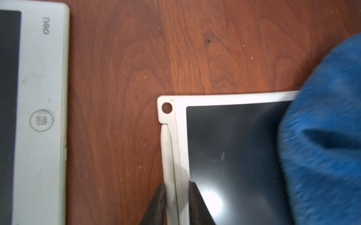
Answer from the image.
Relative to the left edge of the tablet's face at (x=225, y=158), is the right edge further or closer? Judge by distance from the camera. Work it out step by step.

Normal (right, down, forward): [0.20, -0.15, -0.97]
Result: Further

